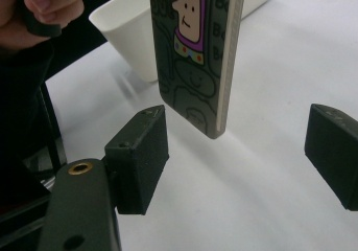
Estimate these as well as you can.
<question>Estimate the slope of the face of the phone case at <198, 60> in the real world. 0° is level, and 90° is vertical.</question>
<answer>65°</answer>
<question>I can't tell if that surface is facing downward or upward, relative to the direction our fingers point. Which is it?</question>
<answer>downward</answer>
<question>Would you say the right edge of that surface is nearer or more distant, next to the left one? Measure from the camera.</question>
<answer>nearer</answer>
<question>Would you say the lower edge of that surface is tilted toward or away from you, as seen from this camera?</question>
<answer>away from me</answer>
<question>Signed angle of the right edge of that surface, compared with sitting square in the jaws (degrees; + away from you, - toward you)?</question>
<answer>-42</answer>
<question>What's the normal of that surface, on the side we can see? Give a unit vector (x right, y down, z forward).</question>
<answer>[-0.77, 0.41, -0.48]</answer>
